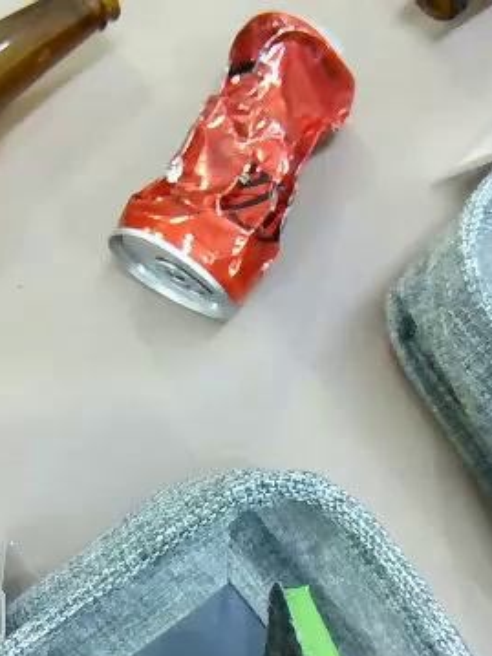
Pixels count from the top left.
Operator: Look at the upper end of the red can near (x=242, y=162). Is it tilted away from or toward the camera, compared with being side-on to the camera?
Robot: away
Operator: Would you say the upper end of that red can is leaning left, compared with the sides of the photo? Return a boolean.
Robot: false
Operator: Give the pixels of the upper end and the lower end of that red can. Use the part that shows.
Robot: (x=316, y=29) and (x=166, y=296)
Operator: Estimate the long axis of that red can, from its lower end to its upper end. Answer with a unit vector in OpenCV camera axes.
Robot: [0.44, -0.82, 0.37]
